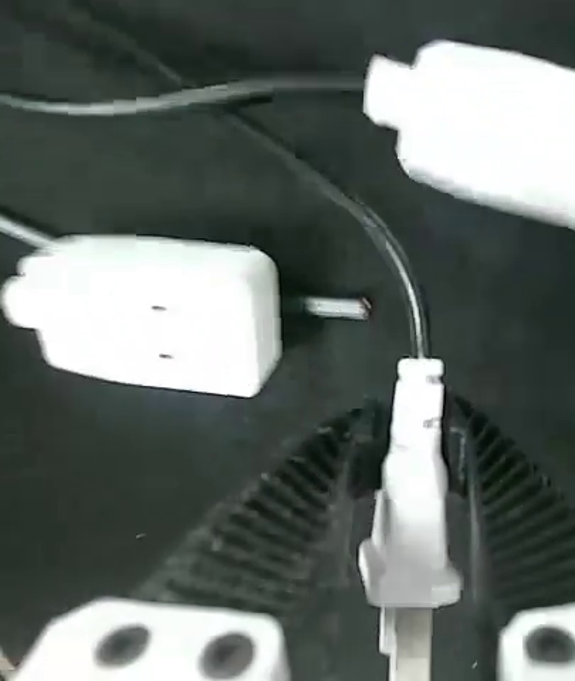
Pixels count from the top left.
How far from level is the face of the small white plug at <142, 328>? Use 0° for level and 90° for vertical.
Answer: 1°
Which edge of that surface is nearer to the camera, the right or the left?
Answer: right
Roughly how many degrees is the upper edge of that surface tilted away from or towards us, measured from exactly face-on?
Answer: towards by 25°
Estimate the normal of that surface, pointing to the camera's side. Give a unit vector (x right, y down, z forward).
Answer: x=-0.26, y=0.40, z=-0.88
